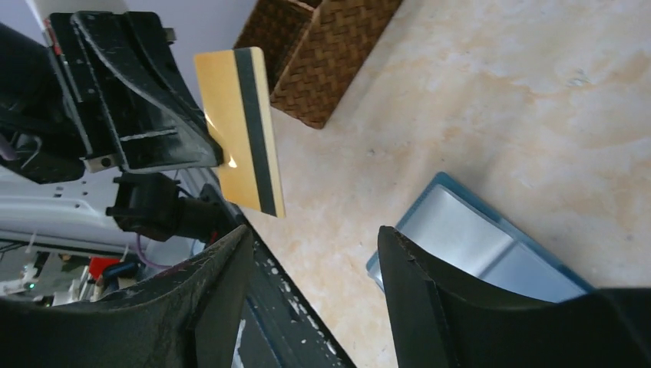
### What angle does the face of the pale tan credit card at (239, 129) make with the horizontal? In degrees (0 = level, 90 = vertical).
36°

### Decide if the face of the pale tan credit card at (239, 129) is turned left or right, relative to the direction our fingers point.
left

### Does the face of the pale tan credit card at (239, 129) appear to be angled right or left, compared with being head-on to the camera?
left

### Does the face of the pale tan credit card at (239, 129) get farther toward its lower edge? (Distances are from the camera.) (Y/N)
Y

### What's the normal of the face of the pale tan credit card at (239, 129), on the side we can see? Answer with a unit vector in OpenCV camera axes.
[-0.59, 0.33, -0.73]

